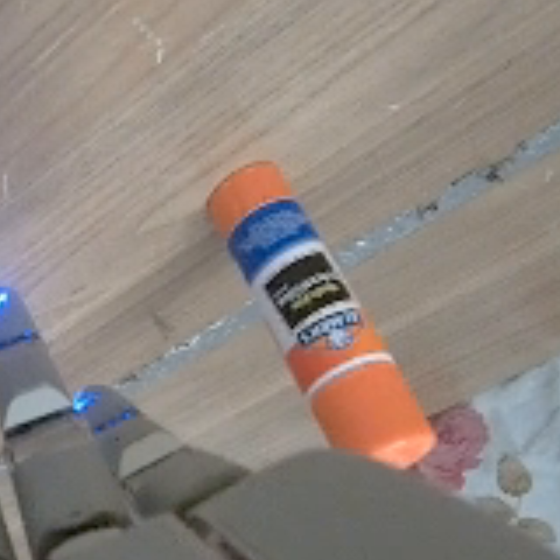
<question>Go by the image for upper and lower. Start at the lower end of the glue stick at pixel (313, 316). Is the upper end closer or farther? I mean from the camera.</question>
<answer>Farther.</answer>
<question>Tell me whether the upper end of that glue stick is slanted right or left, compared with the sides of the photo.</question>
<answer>Left.</answer>
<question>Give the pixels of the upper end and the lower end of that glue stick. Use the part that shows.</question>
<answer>(233, 172) and (398, 469)</answer>
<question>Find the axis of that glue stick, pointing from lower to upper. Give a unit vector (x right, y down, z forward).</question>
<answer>(-0.44, -0.78, 0.44)</answer>
